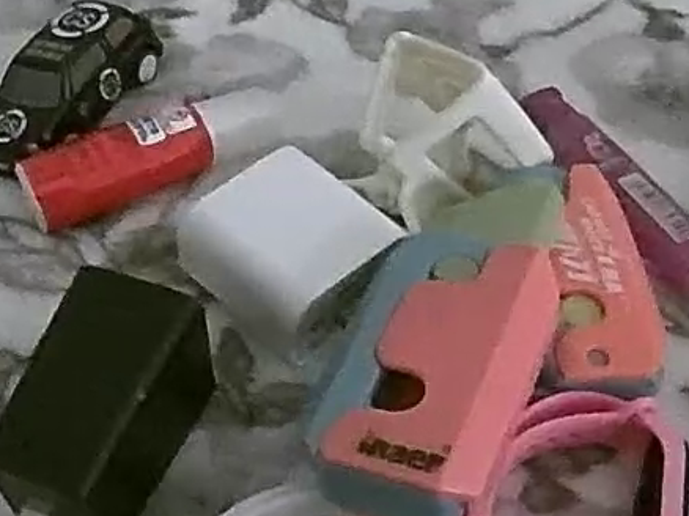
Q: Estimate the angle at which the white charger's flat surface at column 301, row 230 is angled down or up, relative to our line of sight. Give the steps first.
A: Normal (right, down, forward): (0.05, -0.62, -0.78)
Result: Up by 40°.
